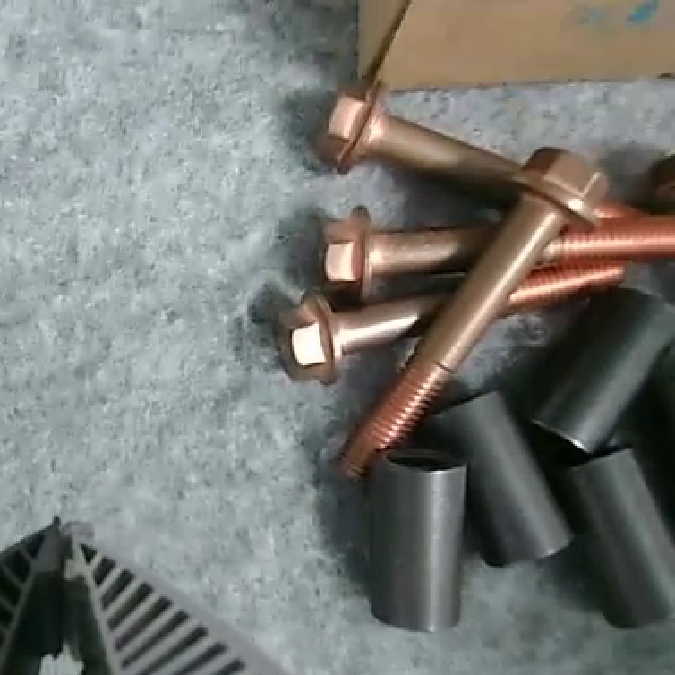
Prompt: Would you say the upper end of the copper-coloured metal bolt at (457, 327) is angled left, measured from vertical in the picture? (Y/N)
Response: N

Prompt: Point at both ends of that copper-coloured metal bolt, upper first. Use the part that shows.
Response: (580, 158) and (350, 474)

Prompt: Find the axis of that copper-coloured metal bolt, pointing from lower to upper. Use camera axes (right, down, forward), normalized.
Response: (0.55, -0.84, 0.02)

